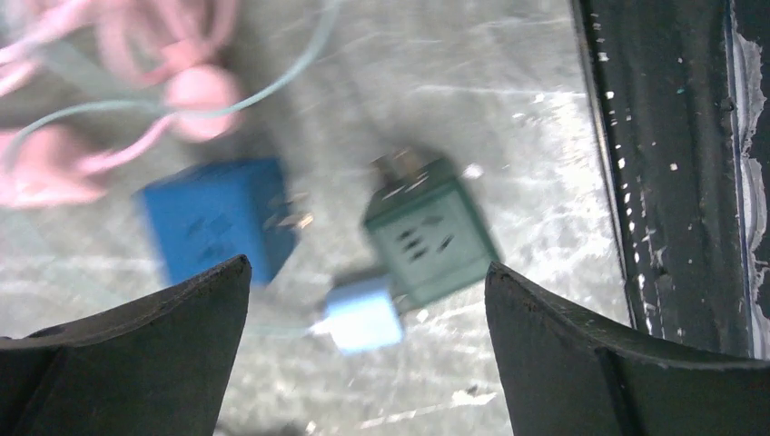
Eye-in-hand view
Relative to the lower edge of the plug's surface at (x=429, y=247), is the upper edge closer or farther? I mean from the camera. closer
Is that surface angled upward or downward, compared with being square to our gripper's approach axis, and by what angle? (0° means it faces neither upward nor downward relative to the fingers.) 33 degrees up
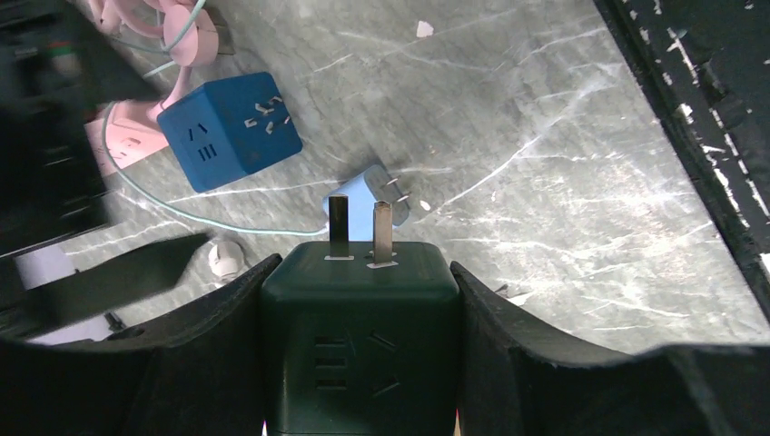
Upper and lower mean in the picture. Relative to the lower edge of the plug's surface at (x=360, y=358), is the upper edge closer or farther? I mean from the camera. closer
